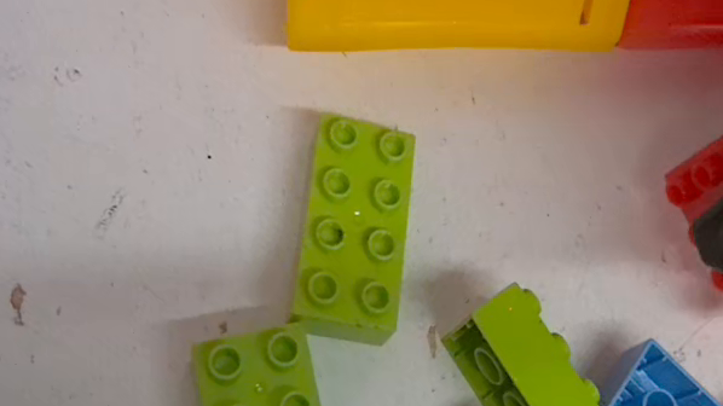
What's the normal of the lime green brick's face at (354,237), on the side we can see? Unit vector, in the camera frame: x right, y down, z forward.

x=0.21, y=-0.37, z=-0.90

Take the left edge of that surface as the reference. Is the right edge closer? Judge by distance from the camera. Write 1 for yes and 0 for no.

0

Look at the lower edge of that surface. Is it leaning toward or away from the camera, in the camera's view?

Toward the camera.

